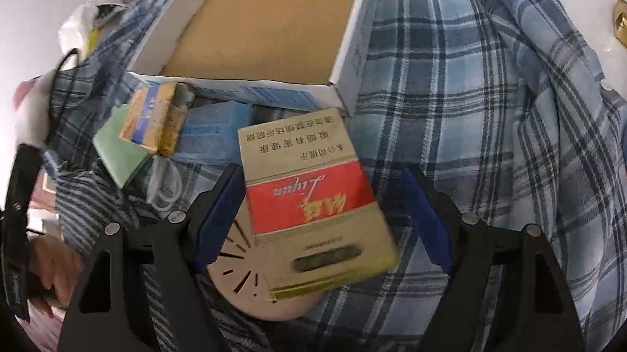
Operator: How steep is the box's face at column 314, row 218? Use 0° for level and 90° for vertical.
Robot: 21 deg
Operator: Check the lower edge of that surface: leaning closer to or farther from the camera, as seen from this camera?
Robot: closer to the camera
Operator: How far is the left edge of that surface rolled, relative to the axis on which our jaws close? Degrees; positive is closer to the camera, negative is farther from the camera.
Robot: -1
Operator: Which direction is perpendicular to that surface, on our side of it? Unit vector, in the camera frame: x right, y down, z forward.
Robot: x=-0.05, y=-0.35, z=-0.94
